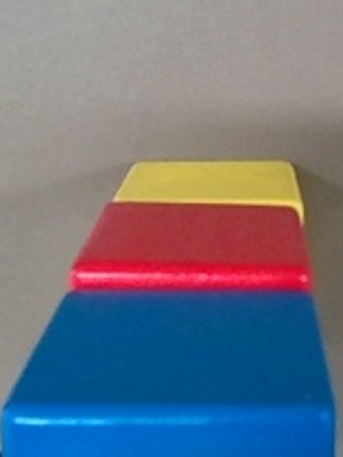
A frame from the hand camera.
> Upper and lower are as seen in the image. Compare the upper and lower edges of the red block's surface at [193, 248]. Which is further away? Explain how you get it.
Normal (right, down, forward): x=-0.01, y=-0.95, z=-0.30
Result: The upper edge
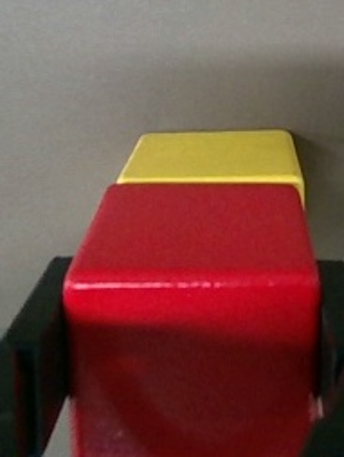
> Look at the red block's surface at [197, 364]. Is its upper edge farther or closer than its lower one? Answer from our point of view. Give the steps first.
Normal (right, down, forward): x=-0.07, y=0.41, z=-0.91
Result: Closer
